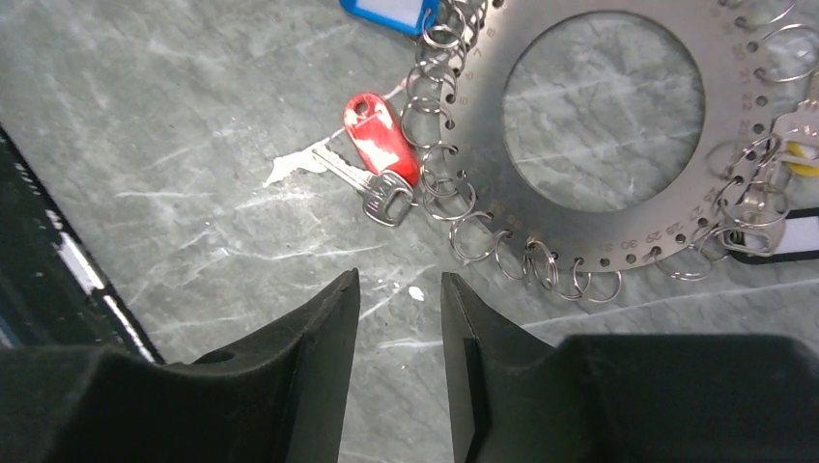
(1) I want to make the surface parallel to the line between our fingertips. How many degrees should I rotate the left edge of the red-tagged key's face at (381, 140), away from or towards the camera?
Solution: Turn it 6° towards the camera.
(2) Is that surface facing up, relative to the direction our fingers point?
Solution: Yes.
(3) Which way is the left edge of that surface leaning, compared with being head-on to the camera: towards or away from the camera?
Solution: Away.
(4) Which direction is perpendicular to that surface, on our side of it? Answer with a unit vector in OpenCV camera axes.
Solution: x=-0.13, y=0.13, z=-0.98
